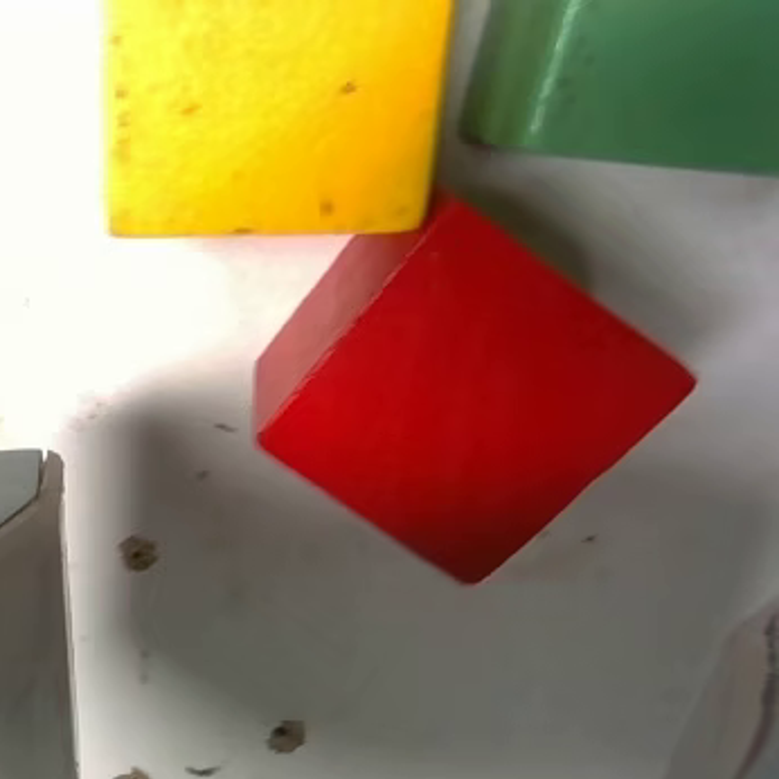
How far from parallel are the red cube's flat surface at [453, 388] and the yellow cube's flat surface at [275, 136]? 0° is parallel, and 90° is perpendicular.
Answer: 2 degrees
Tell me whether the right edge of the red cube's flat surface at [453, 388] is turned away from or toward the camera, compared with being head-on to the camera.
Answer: away
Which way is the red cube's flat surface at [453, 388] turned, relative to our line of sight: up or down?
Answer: down
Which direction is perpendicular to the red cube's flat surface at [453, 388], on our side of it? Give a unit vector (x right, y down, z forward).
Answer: x=0.15, y=0.29, z=-0.95
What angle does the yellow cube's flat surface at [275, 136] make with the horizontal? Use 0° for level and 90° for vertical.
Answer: 2 degrees
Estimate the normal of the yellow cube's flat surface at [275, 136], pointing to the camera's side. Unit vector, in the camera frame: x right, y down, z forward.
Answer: x=0.15, y=0.31, z=-0.94
